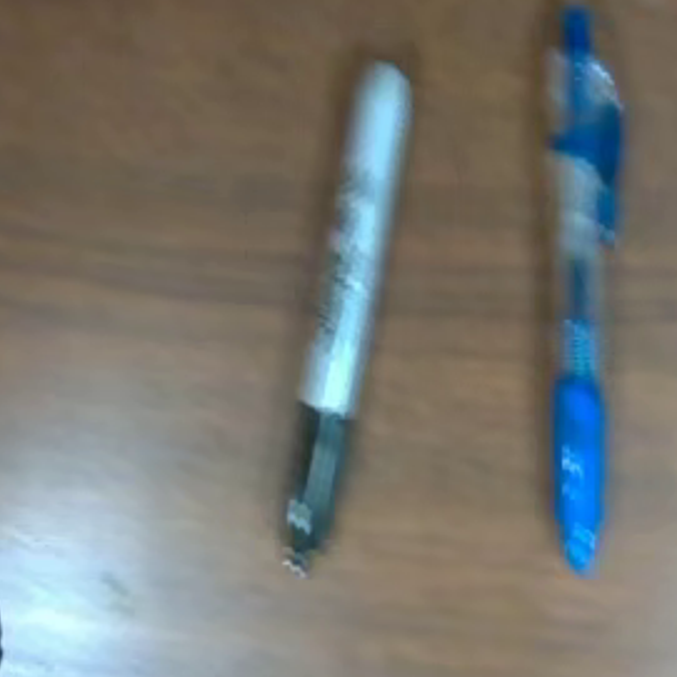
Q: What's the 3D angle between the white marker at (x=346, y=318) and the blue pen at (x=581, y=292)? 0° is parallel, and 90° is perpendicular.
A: 12°
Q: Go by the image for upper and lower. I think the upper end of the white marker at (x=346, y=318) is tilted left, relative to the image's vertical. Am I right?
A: nope
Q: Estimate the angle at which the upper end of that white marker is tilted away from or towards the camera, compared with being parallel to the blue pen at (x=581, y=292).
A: 1° away from the camera
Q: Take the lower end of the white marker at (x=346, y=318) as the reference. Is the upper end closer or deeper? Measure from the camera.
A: closer
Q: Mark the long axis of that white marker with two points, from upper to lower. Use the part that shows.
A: (x=390, y=64) and (x=301, y=573)
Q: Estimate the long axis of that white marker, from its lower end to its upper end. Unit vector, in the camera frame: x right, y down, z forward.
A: (0.16, -0.95, -0.27)
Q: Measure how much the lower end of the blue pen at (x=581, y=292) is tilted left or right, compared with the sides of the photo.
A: 2° left
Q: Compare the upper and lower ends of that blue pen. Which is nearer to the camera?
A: the upper end
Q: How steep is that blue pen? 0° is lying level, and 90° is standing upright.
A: 1°
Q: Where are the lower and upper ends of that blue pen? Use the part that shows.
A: (x=571, y=572) and (x=589, y=7)
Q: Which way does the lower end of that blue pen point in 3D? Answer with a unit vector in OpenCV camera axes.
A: (0.05, 0.96, 0.29)
